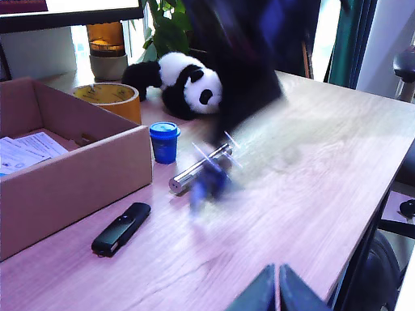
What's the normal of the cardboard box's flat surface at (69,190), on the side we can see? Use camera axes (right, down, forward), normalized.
[0.76, 0.37, -0.53]

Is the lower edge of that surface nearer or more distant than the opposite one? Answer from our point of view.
more distant

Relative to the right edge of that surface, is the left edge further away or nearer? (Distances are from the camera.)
nearer

